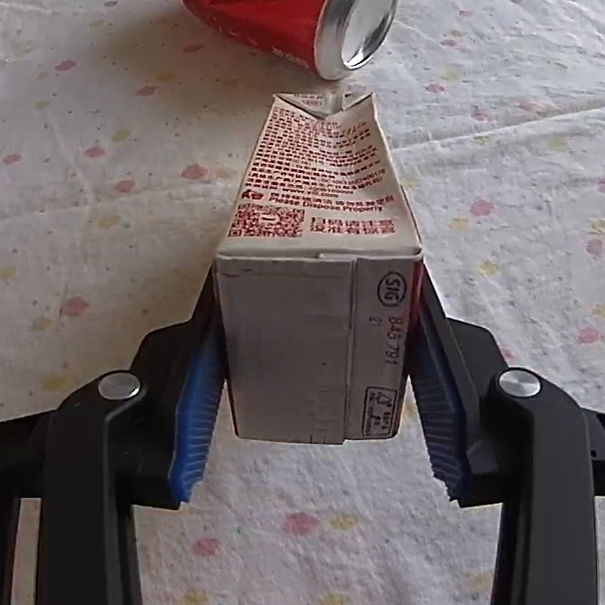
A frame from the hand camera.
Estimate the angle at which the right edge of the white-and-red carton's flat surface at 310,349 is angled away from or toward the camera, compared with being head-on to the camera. 4° toward the camera
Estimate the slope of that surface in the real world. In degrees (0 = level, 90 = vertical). 67°
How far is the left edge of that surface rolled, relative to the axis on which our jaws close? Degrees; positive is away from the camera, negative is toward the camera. 3
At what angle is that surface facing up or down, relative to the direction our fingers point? 11° down
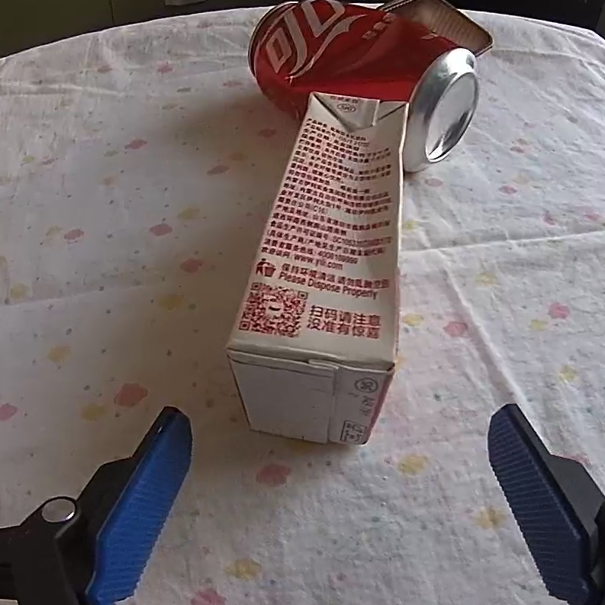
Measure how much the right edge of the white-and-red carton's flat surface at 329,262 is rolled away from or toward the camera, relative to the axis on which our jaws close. 3° away from the camera
